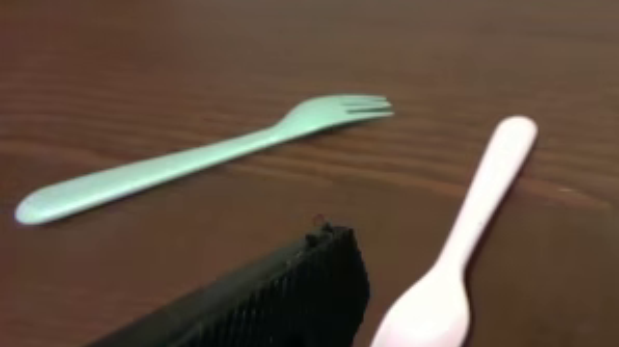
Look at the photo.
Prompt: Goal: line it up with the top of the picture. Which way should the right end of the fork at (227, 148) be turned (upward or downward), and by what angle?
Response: turn it 18 deg downward

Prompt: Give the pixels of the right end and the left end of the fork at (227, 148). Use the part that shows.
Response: (386, 95) and (15, 218)

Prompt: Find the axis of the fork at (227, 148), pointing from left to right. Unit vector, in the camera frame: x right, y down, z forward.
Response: x=0.94, y=-0.34, z=0.00

